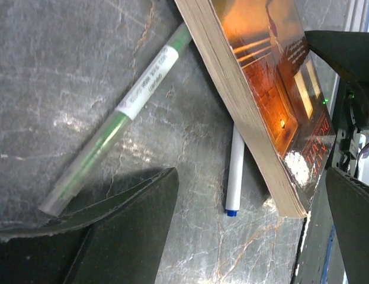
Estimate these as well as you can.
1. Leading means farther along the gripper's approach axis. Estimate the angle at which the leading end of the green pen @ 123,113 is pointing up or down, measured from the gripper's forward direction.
up by 14°
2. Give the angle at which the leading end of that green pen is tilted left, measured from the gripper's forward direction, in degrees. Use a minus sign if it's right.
-25
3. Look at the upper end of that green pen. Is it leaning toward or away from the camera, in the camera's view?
away
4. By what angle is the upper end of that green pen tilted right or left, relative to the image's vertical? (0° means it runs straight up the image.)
right by 38°
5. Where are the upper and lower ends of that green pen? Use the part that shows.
190,28 and 47,213
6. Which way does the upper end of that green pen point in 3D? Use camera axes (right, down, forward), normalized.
x=0.50, y=-0.82, z=0.27
